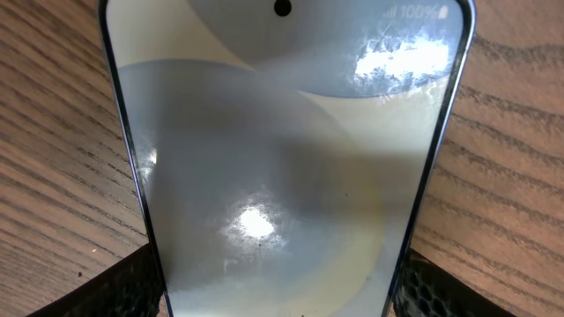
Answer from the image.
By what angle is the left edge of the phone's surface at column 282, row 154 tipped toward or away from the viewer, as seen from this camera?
2° away.
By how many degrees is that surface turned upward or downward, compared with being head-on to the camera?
24° down.
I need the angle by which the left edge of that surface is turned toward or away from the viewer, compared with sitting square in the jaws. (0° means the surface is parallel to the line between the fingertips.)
2° away.
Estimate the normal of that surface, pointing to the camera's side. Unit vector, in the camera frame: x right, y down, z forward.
x=-0.03, y=0.42, z=-0.91
